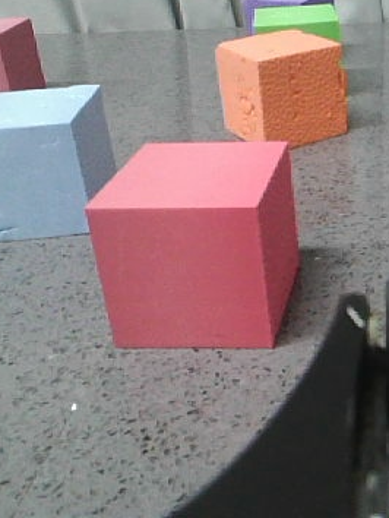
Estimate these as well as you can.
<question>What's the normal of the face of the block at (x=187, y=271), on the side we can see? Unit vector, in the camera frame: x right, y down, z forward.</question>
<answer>(-0.28, 0.52, -0.81)</answer>
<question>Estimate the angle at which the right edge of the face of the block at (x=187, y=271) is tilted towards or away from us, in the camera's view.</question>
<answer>Towards by 20 degrees</answer>
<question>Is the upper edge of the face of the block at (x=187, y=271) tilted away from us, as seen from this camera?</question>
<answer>Nope</answer>
